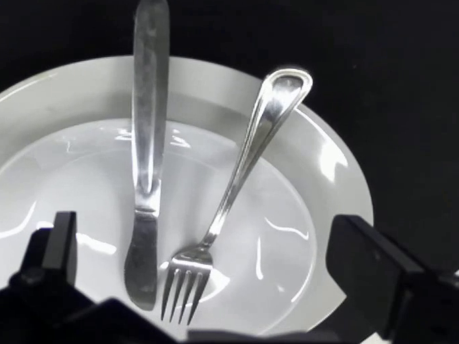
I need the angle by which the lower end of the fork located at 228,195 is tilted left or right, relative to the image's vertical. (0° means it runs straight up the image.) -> 27° left
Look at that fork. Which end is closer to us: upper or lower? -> the upper end
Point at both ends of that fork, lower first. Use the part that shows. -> 165,320 and 294,66
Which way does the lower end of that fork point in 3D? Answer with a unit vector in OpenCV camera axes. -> x=-0.33, y=0.69, z=0.64
